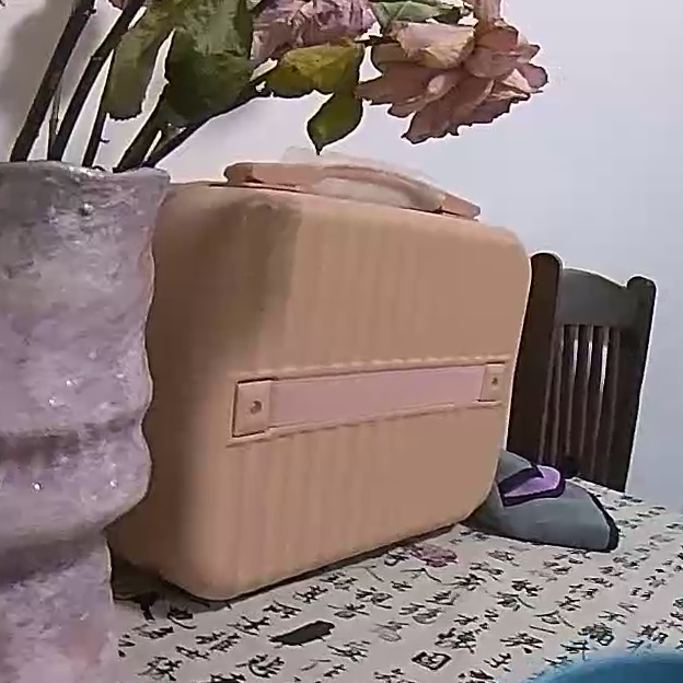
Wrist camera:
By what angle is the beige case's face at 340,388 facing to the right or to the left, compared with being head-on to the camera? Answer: 48° right
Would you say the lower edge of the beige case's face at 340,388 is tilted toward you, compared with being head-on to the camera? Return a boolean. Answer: false
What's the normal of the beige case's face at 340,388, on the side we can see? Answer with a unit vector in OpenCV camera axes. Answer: (0.73, 0.18, -0.66)
